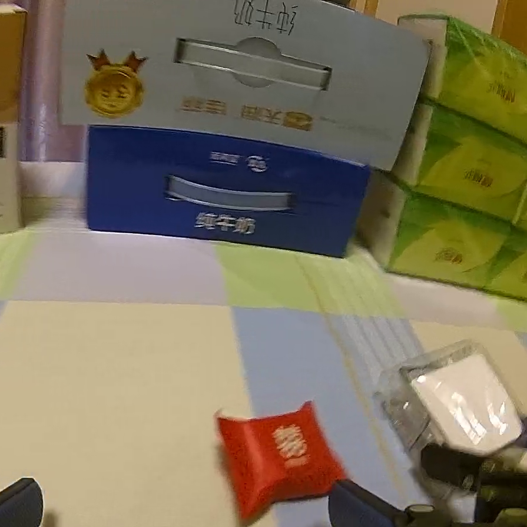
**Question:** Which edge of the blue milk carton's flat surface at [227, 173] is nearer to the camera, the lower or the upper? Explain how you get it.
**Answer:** Normal (right, down, forward): [0.20, 0.47, -0.86]
Result: Upper

